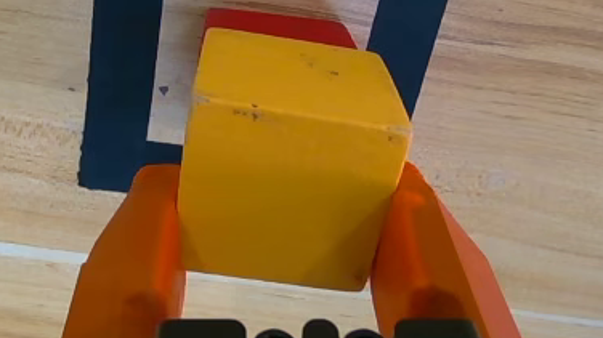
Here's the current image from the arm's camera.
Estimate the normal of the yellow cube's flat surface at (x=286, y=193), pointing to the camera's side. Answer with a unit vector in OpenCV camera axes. [0.06, 0.43, -0.90]
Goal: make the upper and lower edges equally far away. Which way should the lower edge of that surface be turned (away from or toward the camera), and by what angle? Turn it 28° toward the camera
